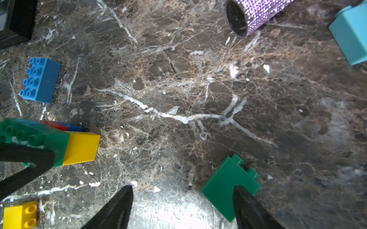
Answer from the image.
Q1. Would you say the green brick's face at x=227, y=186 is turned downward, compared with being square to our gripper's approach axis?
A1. No.

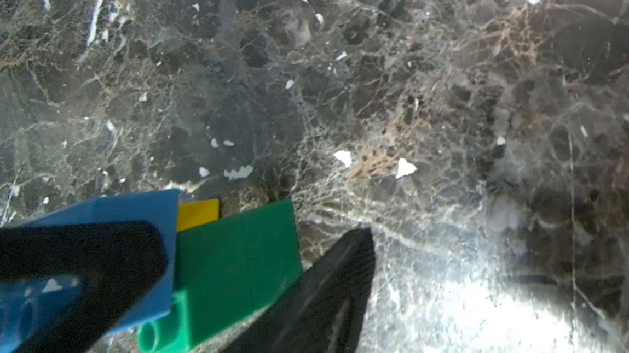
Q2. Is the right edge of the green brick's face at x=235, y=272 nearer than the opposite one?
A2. No.

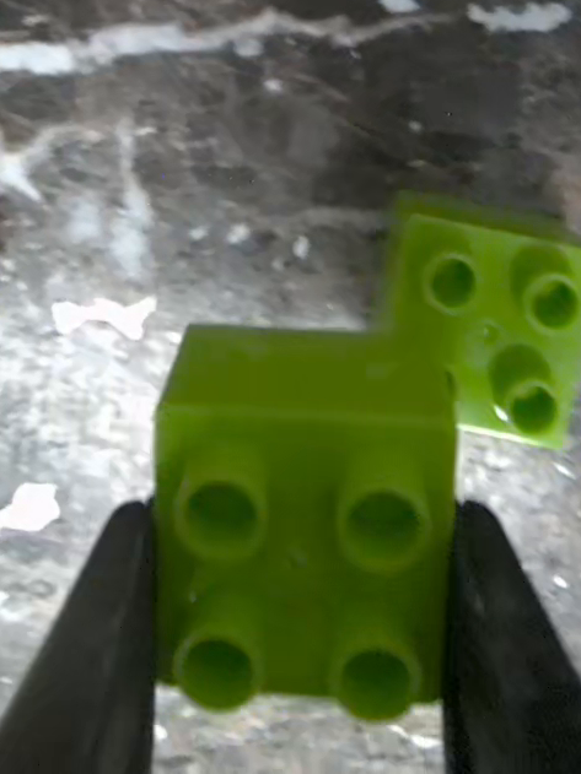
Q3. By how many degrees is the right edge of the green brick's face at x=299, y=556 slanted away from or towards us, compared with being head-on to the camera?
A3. 3° towards.

